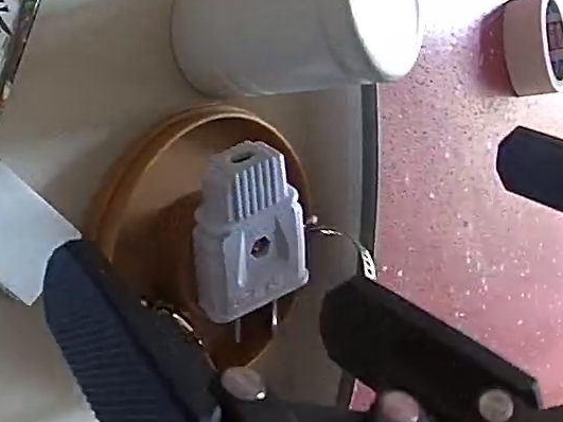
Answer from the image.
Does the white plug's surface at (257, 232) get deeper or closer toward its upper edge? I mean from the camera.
closer
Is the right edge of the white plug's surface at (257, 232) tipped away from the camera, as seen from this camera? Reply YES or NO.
YES
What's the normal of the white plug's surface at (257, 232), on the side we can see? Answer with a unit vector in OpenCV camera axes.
[0.62, 0.11, -0.78]
